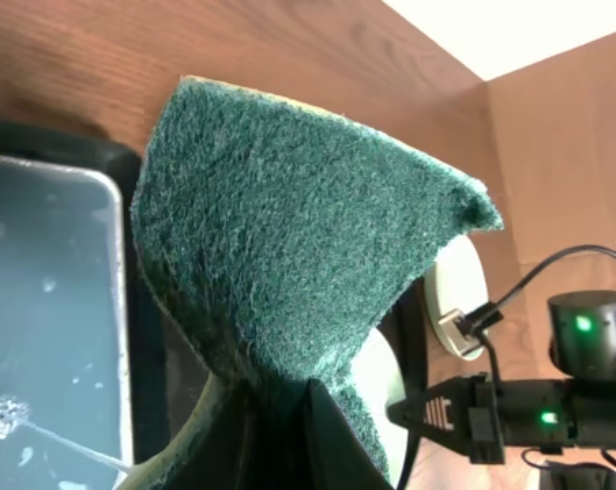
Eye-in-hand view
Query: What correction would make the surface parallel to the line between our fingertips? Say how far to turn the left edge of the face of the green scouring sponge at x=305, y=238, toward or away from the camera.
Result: Turn it away from the camera by 7°.
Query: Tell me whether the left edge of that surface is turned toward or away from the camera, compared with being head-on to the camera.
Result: Toward the camera.
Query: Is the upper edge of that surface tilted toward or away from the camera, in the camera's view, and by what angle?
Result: Toward the camera by 8°.
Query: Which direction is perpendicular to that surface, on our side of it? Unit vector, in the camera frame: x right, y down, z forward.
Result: [0.18, 0.15, -0.97]
